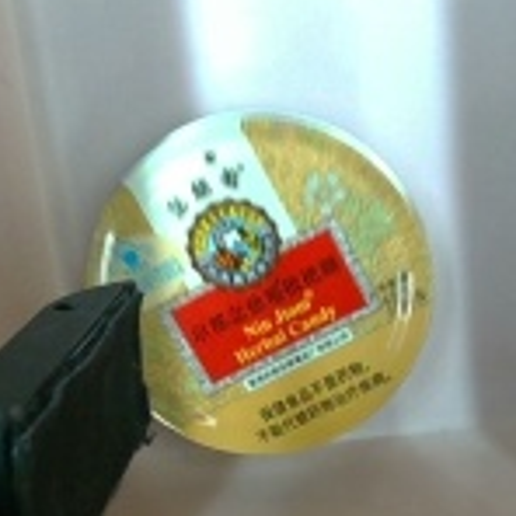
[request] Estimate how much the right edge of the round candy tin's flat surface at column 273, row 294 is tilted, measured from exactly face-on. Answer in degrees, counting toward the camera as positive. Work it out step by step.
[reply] Normal (right, down, forward): [-0.04, 0.20, -0.98]
Result: 1
